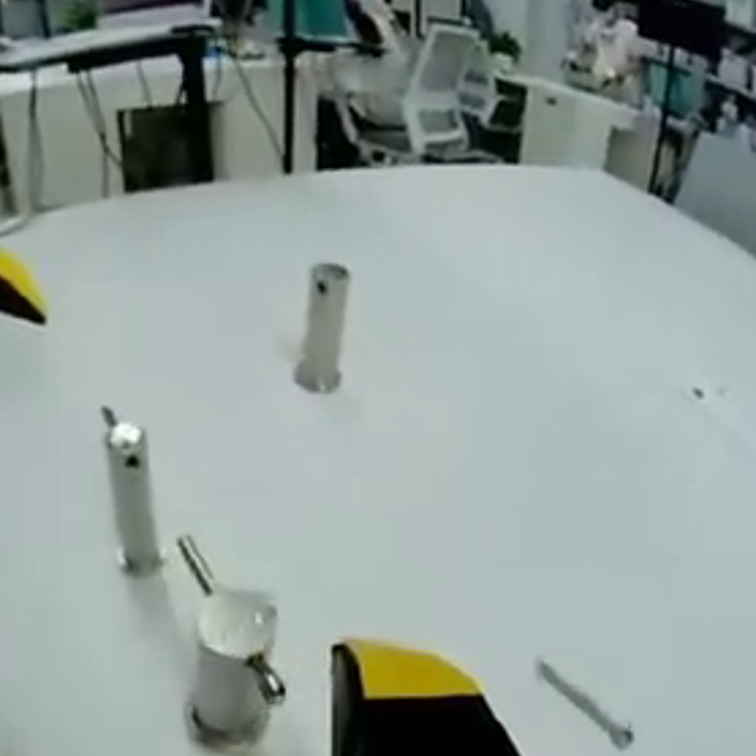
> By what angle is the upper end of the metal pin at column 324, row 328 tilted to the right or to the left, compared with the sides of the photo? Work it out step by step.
Ends: upper column 330, row 264; lower column 315, row 392
Result: right by 7°
